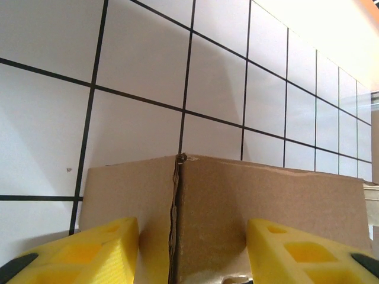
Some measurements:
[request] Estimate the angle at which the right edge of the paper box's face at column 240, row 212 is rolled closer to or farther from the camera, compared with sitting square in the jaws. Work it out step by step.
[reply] Normal (right, down, forward): [0.54, -0.16, -0.83]
Line between the fingertips: [1.00, 0.00, 0.00]
Result: 33 degrees farther
